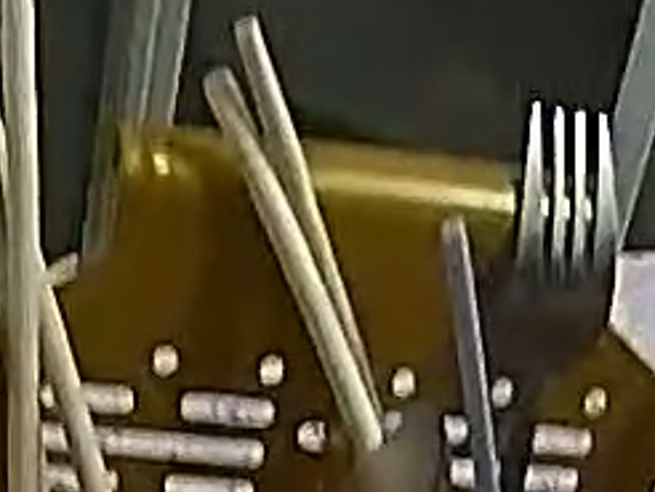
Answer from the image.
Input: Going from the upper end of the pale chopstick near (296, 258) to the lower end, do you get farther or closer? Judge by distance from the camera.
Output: Farther
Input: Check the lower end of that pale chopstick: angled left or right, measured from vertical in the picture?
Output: Right
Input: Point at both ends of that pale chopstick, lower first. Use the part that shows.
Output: (376, 450) and (213, 68)
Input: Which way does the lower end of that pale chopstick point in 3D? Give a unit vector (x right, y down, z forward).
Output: x=0.39, y=0.90, z=0.19
